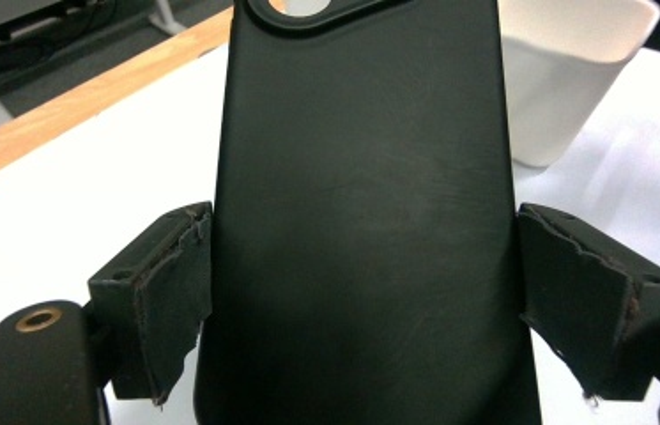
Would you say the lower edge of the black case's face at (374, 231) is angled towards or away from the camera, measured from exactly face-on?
Towards

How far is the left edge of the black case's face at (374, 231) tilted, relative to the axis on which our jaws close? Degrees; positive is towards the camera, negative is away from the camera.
-3

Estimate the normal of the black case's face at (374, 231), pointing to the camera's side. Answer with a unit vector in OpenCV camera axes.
(-0.05, -0.19, -0.98)

